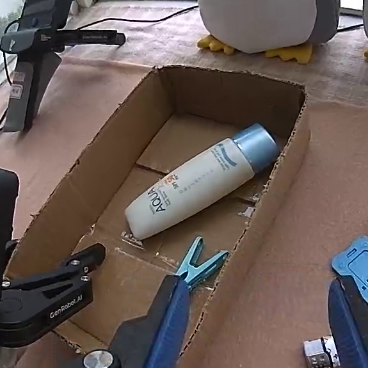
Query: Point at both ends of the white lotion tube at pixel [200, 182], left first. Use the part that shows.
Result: [129, 229] and [271, 135]
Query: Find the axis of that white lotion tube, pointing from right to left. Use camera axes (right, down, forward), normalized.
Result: [-0.83, 0.55, 0.04]
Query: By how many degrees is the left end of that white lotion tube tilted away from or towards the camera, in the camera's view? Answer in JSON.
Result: {"direction": "none", "degrees": 0}
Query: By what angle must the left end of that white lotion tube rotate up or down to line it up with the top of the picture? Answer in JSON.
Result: {"turn": "up", "degrees": 34}
